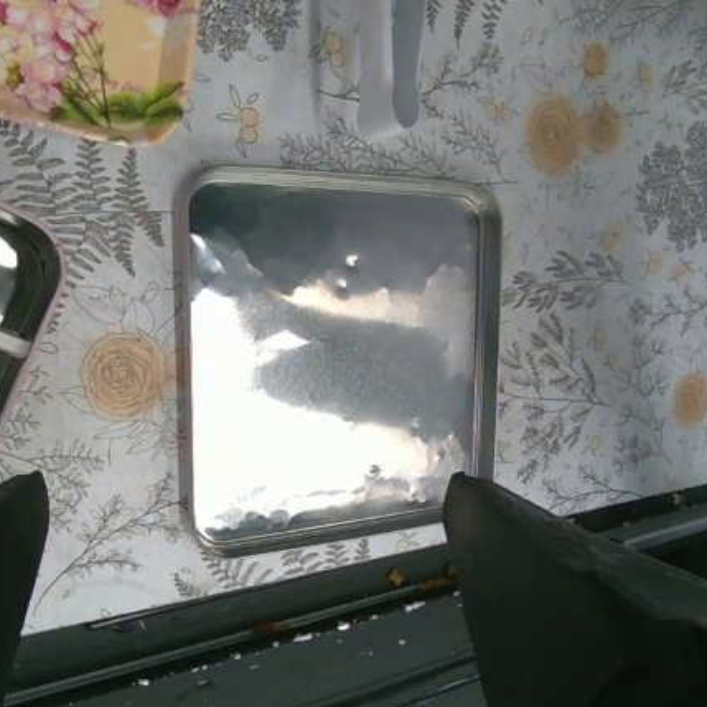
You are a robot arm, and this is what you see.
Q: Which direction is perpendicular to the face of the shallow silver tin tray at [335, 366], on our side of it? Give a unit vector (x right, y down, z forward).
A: (0.54, 0.06, -0.84)
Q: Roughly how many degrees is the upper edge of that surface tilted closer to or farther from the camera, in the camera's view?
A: closer by 5°
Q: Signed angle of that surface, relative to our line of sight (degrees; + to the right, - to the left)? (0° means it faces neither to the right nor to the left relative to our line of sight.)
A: 31
